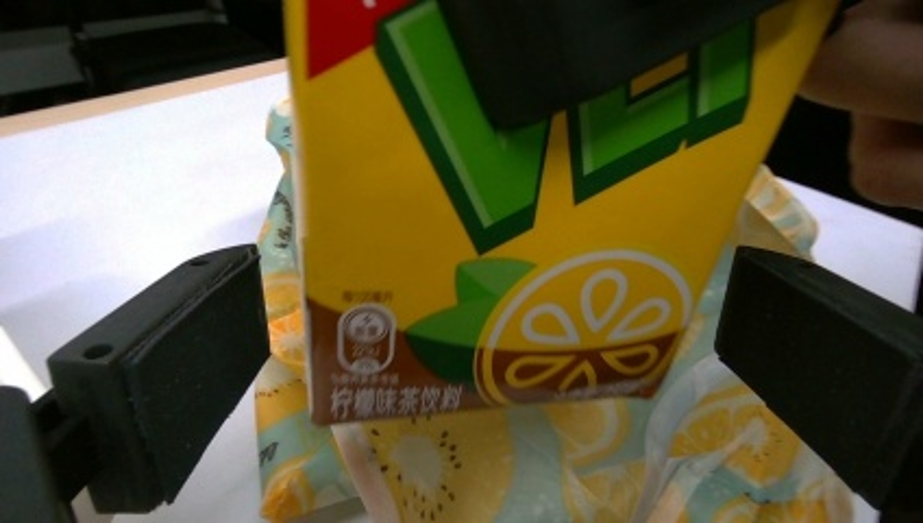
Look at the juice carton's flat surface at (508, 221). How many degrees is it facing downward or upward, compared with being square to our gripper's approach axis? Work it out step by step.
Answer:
Normal (right, down, forward): x=0.18, y=0.51, z=-0.84
Fingers: x=0.00, y=-0.30, z=0.95
Result: downward by 14 degrees
